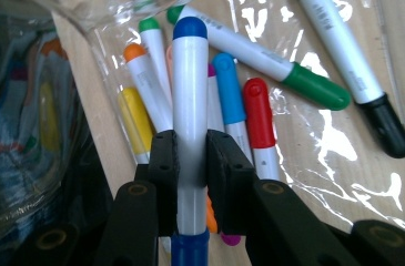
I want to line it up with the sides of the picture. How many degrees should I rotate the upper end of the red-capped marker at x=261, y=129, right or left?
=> turn it right by 10 degrees
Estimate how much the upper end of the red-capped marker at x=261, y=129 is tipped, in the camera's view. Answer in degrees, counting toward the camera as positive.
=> 5
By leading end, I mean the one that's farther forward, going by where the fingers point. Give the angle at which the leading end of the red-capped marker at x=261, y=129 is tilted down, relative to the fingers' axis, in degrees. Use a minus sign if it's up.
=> -74
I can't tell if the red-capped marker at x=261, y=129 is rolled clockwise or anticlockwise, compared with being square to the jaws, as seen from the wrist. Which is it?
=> anticlockwise
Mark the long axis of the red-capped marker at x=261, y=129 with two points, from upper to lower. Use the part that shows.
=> x=252, y=78 and x=269, y=180
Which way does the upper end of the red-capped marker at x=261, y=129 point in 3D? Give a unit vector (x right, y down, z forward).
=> x=-0.17, y=-0.98, z=-0.06
